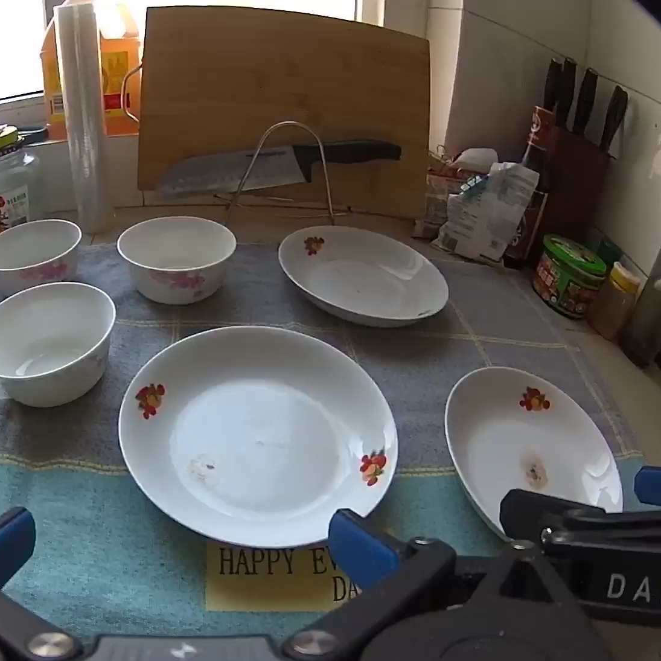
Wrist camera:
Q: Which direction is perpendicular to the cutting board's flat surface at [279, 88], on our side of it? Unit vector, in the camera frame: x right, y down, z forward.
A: [0.19, 0.28, -0.94]
